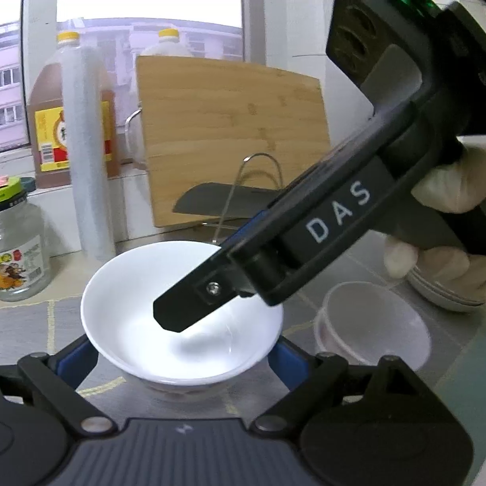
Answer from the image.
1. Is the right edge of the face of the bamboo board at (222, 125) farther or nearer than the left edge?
Farther.
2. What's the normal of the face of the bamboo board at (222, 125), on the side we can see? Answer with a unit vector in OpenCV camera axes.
x=0.53, y=0.10, z=-0.84
